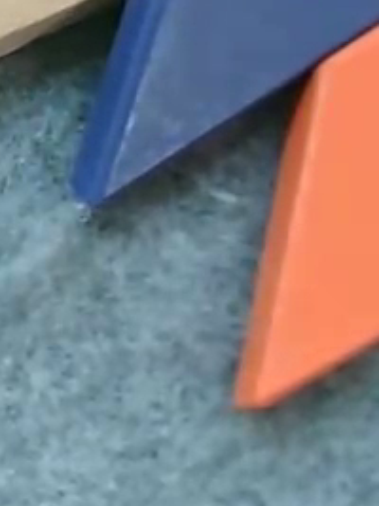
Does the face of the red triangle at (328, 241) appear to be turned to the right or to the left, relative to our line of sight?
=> right
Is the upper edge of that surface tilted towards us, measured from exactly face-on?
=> no
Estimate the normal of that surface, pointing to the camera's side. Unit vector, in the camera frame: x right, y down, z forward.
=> x=0.23, y=-0.15, z=-0.96
